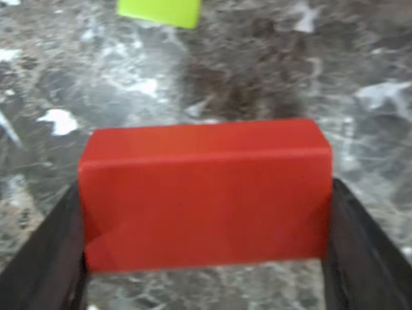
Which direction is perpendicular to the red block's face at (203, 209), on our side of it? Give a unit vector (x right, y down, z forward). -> x=0.04, y=0.50, z=-0.86
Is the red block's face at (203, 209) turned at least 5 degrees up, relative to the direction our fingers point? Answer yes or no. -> Yes
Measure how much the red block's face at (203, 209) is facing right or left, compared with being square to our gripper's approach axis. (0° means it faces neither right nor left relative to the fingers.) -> Right by 3 degrees
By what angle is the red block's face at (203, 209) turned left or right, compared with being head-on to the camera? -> Right by 2 degrees
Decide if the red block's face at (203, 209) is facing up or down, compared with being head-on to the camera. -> Down
